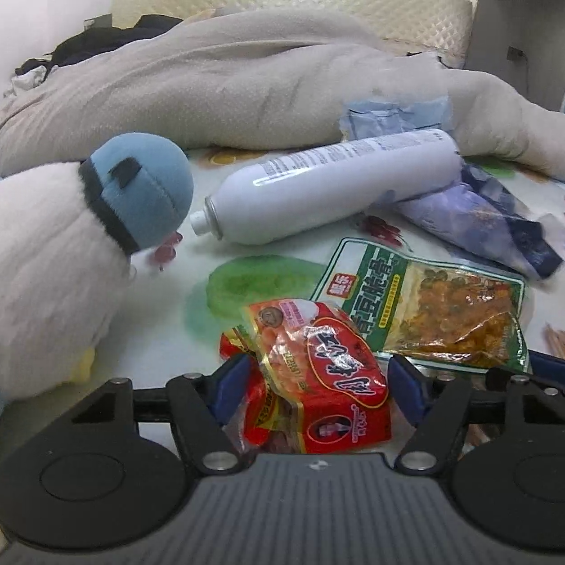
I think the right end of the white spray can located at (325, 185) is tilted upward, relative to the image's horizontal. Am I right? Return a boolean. True
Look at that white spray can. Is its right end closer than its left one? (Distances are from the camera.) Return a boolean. False
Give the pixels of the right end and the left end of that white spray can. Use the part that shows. (459, 151) and (193, 230)
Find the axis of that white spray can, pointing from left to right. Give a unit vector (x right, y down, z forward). (0.91, -0.36, 0.18)
